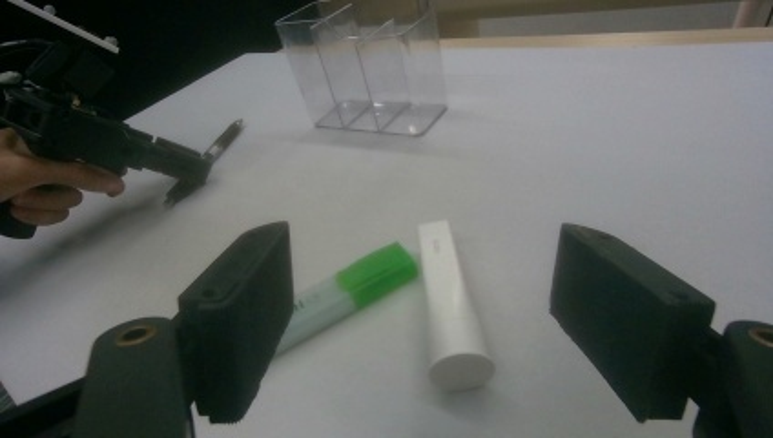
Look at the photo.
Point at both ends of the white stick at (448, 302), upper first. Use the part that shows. (430, 222) and (467, 389)
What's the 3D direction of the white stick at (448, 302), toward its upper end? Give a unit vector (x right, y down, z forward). x=-0.05, y=-0.60, z=0.80
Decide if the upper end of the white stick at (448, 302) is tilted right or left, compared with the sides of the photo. Left.
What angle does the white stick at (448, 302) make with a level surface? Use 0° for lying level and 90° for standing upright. 2 degrees.
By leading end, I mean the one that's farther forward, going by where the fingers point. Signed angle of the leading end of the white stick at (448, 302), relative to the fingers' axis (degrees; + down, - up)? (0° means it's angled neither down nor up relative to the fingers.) -19
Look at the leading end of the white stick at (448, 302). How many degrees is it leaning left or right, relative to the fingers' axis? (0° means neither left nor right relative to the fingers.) 3 degrees left.
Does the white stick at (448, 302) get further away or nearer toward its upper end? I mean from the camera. Further away.
